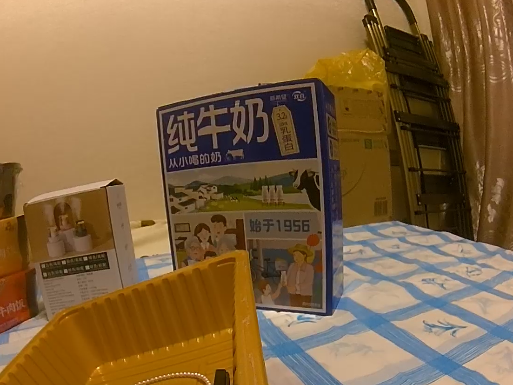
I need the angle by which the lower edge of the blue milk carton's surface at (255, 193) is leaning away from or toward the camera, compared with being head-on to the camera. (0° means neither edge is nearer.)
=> away by 4°
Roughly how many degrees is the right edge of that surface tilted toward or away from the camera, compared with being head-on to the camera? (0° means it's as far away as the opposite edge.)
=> toward by 23°
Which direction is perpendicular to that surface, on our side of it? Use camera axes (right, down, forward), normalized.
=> (-0.38, 0.07, -0.92)
